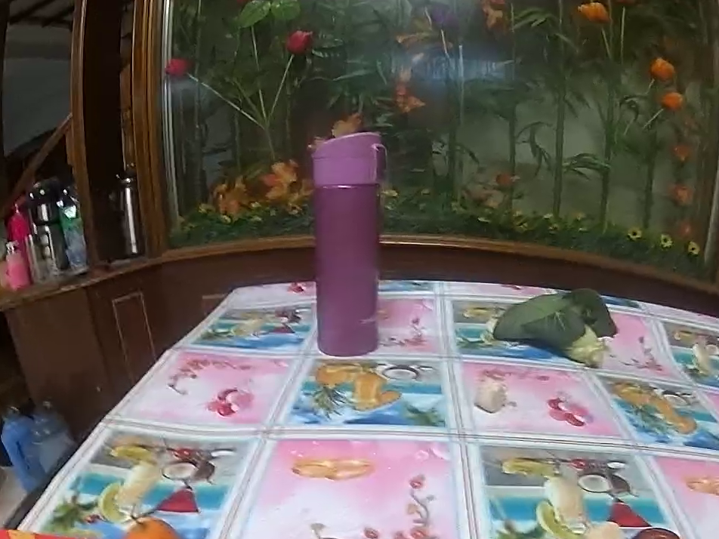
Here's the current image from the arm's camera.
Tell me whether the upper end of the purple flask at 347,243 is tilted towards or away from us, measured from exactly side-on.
Towards us.
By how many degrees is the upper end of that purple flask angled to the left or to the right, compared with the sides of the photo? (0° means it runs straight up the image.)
To the right by 1 deg.
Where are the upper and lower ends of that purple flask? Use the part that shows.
349,132 and 346,356
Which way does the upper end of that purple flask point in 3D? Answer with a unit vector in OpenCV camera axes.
x=0.01, y=-0.97, z=-0.24
